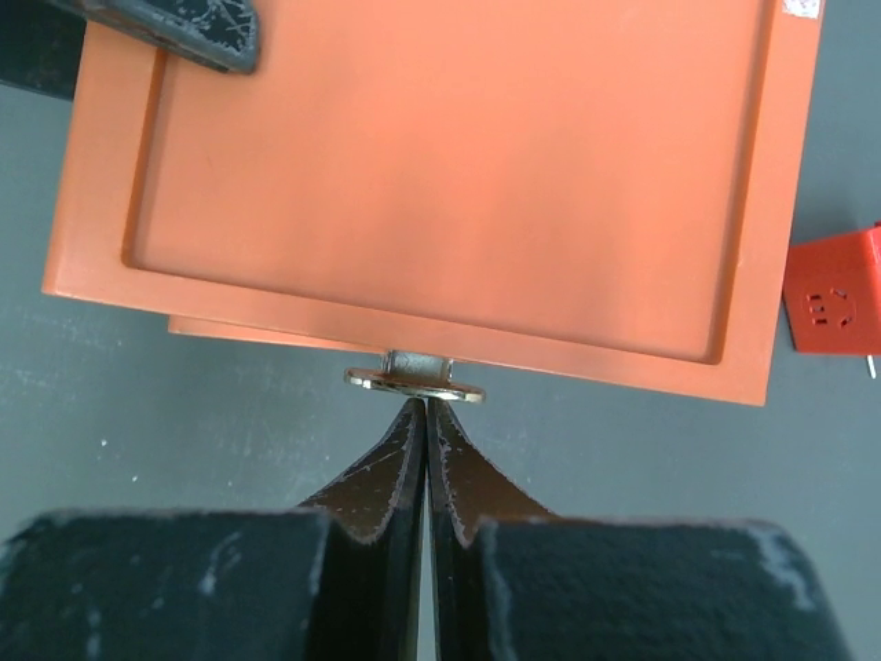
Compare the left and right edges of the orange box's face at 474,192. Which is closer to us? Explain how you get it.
Normal (right, down, forward): [0.15, -0.02, -0.99]
Result: left

